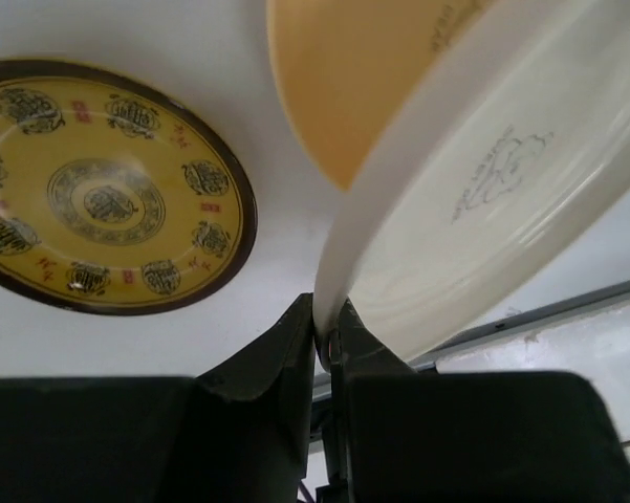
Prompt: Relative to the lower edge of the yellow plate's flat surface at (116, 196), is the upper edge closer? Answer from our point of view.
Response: Yes.

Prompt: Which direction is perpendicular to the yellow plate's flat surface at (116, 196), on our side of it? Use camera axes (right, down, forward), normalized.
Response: [0.11, 0.66, -0.74]

